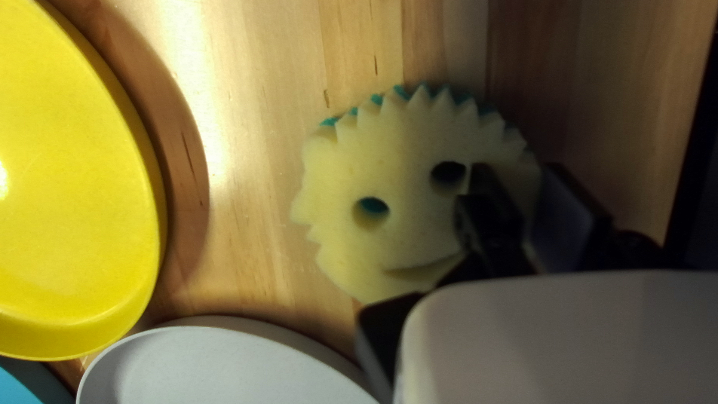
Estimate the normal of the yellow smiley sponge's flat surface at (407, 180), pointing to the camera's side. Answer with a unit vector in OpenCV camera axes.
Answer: (-0.11, 0.32, -0.94)
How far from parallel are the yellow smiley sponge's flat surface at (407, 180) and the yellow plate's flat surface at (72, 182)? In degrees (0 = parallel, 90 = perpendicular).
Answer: 7°
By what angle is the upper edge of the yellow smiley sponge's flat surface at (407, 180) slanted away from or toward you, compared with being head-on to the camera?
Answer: 15° toward me
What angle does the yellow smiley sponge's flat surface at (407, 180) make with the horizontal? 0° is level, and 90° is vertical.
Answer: 6°
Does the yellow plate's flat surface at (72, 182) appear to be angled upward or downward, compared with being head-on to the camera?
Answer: Downward
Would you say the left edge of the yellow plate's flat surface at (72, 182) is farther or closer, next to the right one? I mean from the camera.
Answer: Farther
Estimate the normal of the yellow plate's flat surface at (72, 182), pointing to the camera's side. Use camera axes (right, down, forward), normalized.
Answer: (-0.16, 0.41, -0.90)
